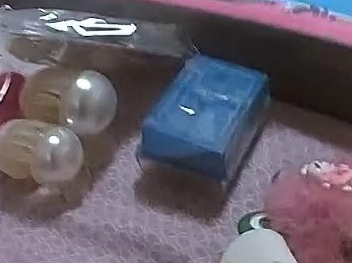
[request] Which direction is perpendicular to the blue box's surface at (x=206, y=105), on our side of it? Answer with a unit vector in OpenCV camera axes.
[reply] [-0.06, -0.66, -0.75]
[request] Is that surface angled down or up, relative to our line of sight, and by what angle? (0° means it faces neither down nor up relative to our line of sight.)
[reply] 44 degrees up
